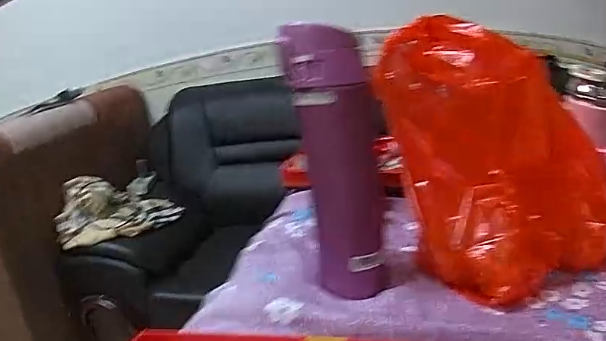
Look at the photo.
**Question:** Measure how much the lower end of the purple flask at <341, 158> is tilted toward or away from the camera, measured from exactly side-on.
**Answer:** 14° away from the camera

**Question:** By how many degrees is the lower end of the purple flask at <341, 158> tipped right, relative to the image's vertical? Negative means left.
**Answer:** 8

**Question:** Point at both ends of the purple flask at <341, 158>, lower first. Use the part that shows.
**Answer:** <352, 299> and <315, 20>

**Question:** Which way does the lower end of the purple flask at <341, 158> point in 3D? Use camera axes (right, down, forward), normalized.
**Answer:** [0.12, 0.96, 0.25]

